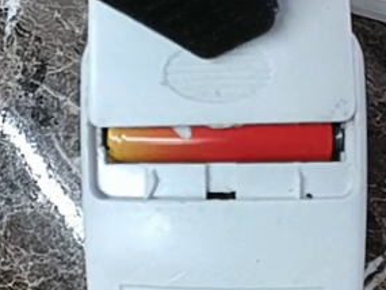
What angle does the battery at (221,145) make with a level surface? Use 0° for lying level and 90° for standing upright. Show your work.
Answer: Ends: left (106,147); right (336,142)
Axis, right to left (right, down, forward): x=-0.99, y=0.02, z=0.12
Up: x=-0.14, y=-0.16, z=-0.98
Result: 1°
